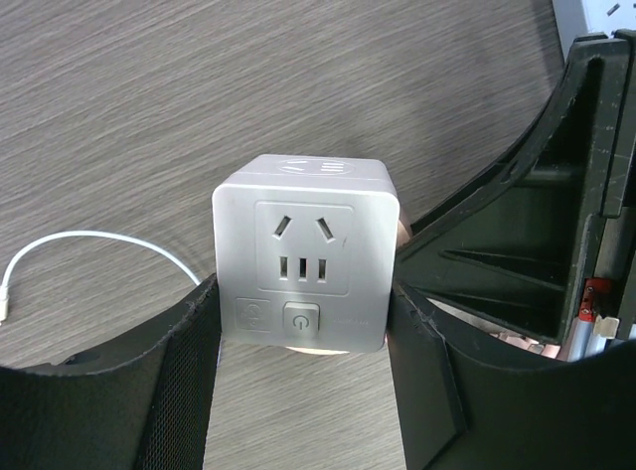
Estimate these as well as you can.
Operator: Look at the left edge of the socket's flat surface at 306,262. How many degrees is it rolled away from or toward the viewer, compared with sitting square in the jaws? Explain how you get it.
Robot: Normal (right, down, forward): x=-0.09, y=0.24, z=-0.97
Line between the fingertips: x=1.00, y=0.00, z=0.01
Result: 6 degrees away
